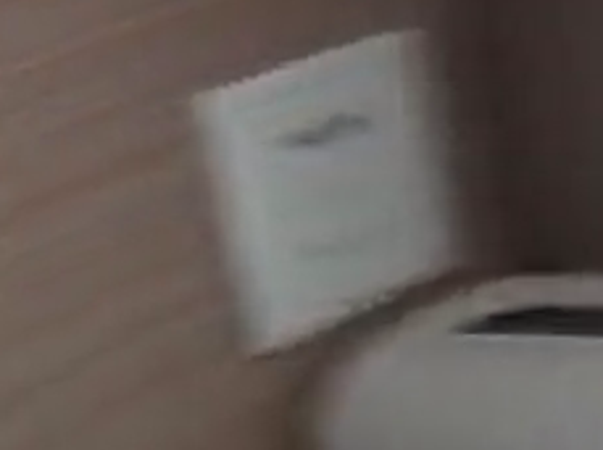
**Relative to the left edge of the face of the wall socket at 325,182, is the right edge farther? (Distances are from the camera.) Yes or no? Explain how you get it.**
Normal (right, down, forward): [0.61, -0.04, -0.79]
Result: Yes

